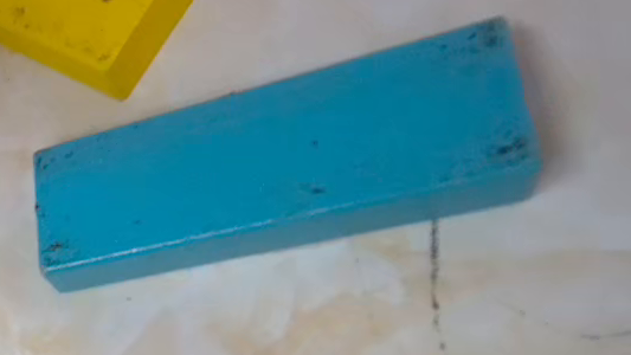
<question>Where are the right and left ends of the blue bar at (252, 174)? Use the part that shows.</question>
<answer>(533, 107) and (32, 225)</answer>
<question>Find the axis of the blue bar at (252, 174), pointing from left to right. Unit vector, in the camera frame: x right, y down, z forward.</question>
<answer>[0.98, -0.18, 0.01]</answer>
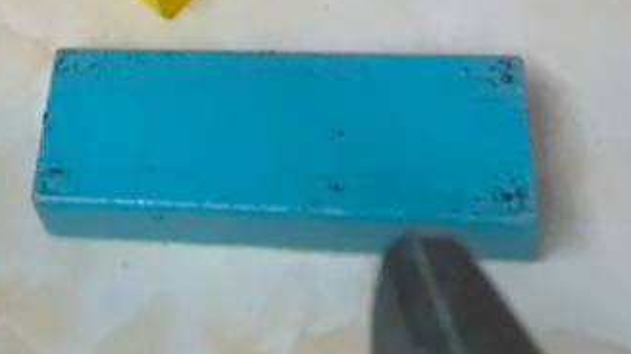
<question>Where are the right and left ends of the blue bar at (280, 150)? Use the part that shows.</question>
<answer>(534, 144) and (36, 155)</answer>
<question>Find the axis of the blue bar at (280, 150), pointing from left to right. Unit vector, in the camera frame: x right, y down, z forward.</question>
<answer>[0.99, -0.04, -0.10]</answer>
